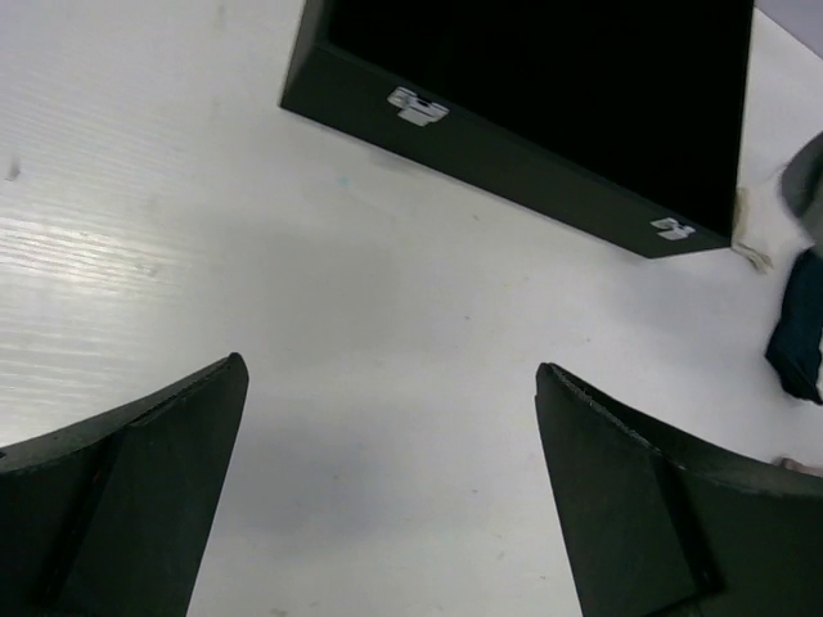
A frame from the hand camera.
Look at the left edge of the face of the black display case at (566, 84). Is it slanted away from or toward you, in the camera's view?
Toward me.

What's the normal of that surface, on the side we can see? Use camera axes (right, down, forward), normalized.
(0.42, 0.00, -0.91)

